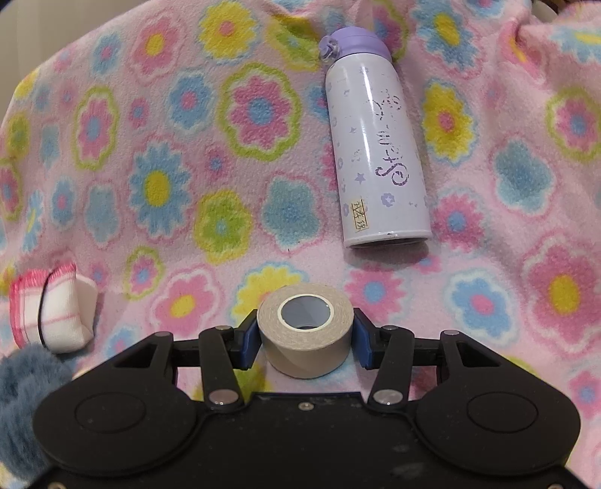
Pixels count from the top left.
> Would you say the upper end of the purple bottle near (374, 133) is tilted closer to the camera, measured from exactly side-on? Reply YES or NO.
NO
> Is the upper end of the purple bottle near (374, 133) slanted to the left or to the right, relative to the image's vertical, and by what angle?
To the left by 12°.
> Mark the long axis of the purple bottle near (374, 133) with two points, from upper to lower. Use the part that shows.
(347, 26) and (392, 245)
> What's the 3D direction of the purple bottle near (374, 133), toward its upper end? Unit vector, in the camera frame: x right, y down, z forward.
[-0.08, -0.99, 0.14]
